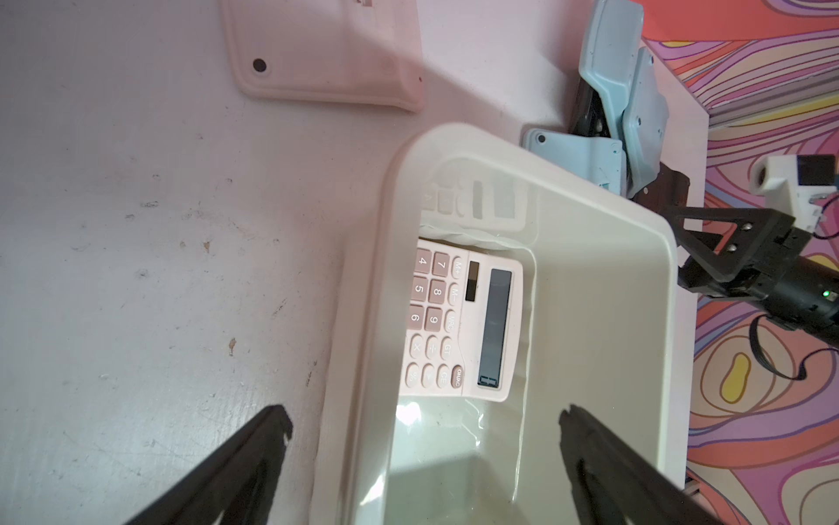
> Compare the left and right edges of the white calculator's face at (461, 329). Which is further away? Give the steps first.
Normal (right, down, forward): [0.46, 0.03, -0.89]
Result: The right edge.
